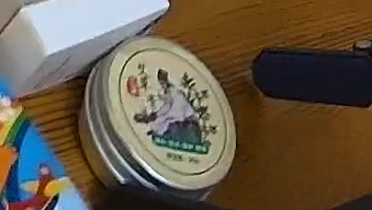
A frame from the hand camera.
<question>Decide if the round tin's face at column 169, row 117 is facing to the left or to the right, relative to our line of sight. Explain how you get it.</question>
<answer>Normal (right, down, forward): (0.58, -0.48, -0.65)
Result: Right.</answer>
